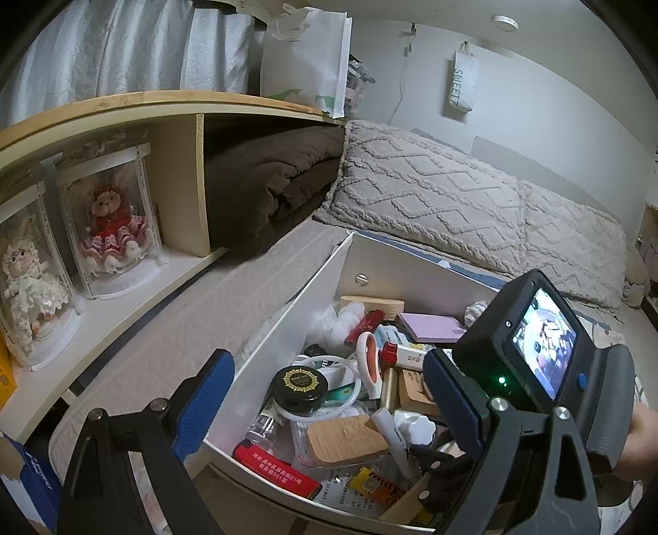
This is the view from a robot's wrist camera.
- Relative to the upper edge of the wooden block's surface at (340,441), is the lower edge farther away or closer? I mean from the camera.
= Closer
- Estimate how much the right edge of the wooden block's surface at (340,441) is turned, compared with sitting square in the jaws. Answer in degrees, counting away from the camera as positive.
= 3
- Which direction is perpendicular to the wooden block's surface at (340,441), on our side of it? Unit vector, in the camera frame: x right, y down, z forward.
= [0.07, -0.95, -0.31]
